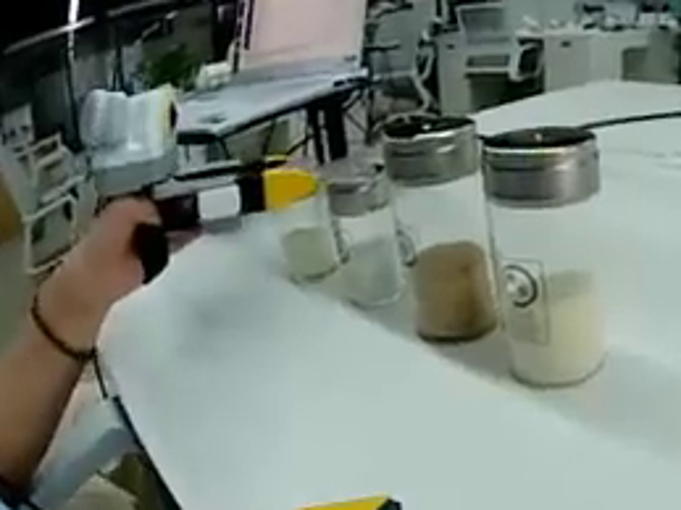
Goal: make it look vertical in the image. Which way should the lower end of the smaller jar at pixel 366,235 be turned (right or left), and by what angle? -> turn it 10 degrees left
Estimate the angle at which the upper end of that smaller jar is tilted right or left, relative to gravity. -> 1 degree right
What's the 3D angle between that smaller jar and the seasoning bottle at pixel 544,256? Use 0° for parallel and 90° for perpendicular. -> 3 degrees
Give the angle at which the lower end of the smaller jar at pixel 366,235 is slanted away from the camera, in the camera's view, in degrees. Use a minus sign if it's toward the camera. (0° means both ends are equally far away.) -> 22
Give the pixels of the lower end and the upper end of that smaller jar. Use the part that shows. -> 380,306 and 355,164
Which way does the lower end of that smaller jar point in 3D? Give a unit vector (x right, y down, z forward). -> x=0.20, y=0.90, z=0.39
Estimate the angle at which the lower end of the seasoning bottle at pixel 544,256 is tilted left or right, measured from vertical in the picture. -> 5 degrees right
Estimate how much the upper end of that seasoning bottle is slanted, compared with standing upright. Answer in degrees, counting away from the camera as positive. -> 2
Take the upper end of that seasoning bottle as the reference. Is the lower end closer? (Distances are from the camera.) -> no
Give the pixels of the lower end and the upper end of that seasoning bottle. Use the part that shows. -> 557,384 and 536,129
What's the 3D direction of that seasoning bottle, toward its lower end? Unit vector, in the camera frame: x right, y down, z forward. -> x=0.21, y=0.91, z=0.35
